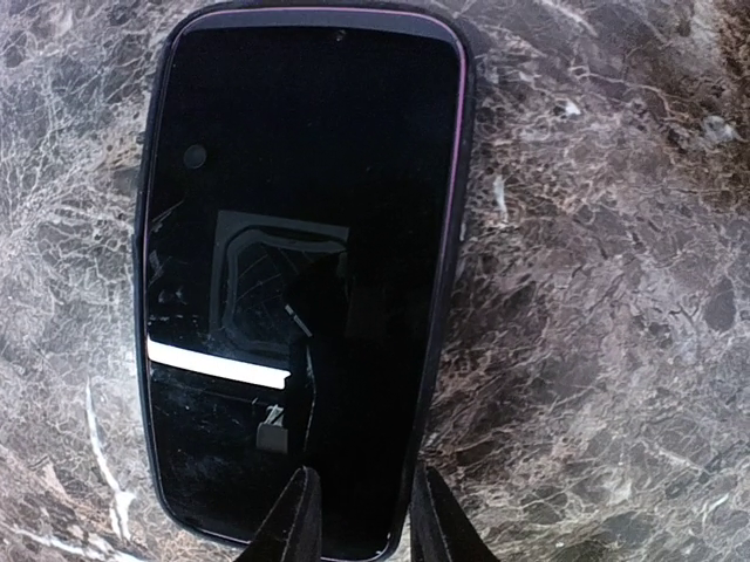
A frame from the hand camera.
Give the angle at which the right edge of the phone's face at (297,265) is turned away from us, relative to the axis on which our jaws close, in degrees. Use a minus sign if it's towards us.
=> -3
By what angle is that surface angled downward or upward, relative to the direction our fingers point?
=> Upward by 19°.
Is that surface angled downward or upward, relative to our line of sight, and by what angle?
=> Downward by 5°.
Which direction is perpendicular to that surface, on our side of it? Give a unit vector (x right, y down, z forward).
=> x=-0.03, y=0.12, z=-0.99
